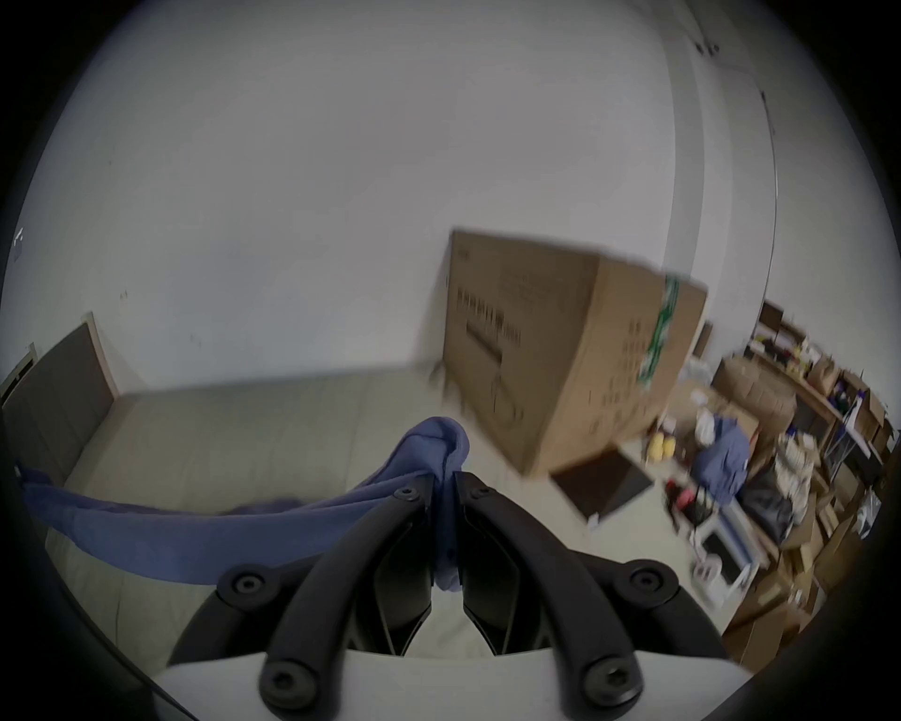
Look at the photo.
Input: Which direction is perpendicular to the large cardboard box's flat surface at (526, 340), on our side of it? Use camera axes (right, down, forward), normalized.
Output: x=-0.94, y=0.08, z=-0.35
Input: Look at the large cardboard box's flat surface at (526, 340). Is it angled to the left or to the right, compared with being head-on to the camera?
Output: left
